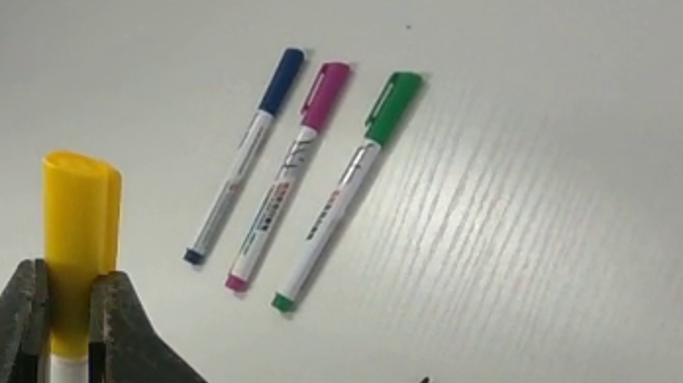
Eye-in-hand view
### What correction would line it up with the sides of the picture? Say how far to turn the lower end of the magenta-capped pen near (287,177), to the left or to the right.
turn it right by 25°

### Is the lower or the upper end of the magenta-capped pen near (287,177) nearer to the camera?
lower

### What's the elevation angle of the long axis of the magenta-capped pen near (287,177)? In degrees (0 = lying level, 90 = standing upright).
0°

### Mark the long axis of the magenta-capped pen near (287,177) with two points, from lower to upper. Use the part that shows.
(234,290) and (341,61)

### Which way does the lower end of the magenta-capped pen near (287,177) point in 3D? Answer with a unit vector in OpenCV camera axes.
[-0.40, 0.90, -0.19]

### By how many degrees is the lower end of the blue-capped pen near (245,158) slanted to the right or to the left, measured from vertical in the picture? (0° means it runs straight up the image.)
left by 26°

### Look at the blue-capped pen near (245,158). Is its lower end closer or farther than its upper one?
closer

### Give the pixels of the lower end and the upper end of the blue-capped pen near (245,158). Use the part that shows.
(194,264) and (297,48)

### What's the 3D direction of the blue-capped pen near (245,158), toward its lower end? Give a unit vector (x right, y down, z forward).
[-0.41, 0.90, -0.16]

